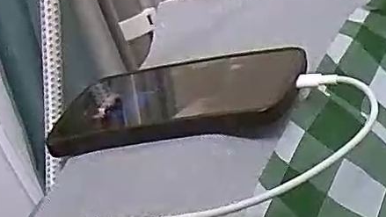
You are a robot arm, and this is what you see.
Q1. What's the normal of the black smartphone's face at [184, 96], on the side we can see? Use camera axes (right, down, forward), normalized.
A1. [-0.29, -0.84, -0.45]

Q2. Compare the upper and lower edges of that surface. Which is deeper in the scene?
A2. Upper.

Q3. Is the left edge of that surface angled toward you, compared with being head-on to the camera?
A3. No.

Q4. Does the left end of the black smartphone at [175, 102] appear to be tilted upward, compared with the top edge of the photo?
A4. No.

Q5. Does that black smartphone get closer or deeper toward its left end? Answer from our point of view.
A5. Deeper.

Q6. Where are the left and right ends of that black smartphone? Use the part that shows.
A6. [44, 129] and [308, 84]

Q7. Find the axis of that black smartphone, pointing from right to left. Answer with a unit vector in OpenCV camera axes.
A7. [-0.91, 0.10, 0.40]

